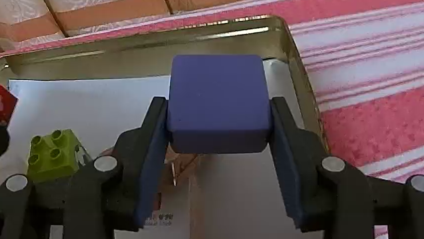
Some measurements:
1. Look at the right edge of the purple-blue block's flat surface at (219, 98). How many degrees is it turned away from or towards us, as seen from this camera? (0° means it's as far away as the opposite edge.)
Towards us by 1°.
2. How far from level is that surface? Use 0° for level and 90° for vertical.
16°.
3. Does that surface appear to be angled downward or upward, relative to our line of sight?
Upward.
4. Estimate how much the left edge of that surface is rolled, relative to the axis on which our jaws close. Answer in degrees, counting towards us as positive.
-2
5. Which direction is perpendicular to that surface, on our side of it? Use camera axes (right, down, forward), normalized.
(-0.03, -0.45, -0.89)
